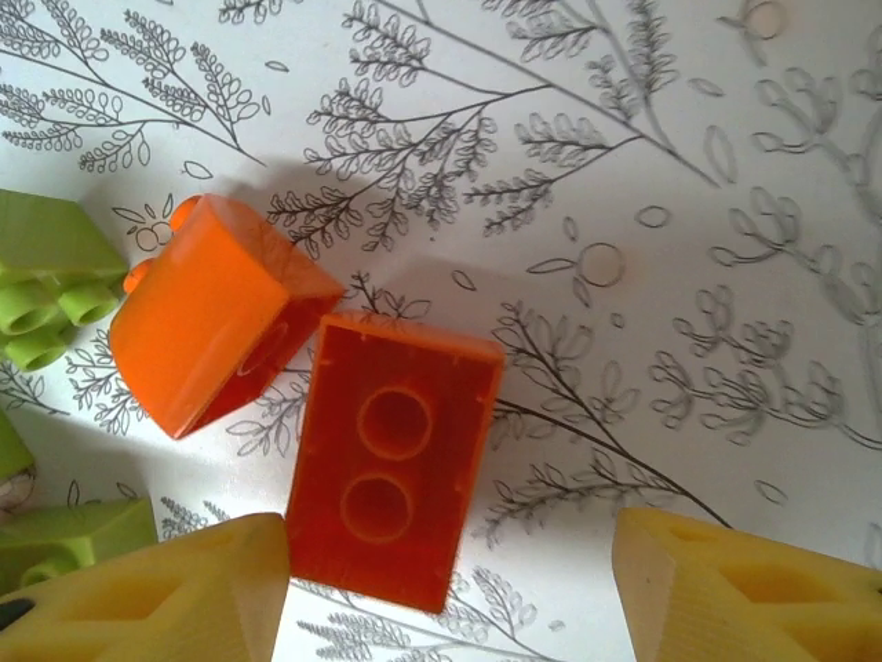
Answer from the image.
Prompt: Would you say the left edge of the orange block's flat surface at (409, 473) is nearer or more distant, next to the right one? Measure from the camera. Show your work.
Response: Normal (right, down, forward): [-0.08, 0.11, -0.99]
Result: More distant.

